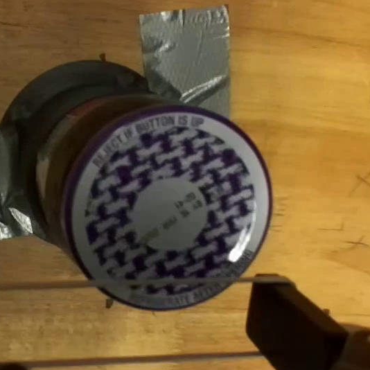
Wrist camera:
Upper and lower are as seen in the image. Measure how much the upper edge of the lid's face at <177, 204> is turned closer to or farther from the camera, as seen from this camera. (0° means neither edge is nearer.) 7° closer
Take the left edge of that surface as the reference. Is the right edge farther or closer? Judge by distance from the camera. farther
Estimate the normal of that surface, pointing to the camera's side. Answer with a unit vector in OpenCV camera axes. (0.33, 0.09, -0.94)
